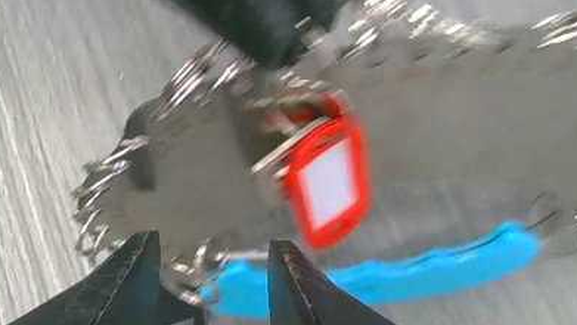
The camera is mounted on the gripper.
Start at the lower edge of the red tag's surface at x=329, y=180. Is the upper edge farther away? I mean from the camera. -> No
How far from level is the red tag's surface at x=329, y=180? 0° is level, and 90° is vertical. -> 55 degrees
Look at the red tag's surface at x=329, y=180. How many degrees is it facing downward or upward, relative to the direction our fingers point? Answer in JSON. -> {"direction": "up", "degrees": 17}
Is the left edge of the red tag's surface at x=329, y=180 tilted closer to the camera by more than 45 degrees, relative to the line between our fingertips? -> No
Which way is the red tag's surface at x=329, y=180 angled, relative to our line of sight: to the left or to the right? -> Right
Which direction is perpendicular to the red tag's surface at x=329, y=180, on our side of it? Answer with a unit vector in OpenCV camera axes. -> [0.46, 0.48, -0.75]
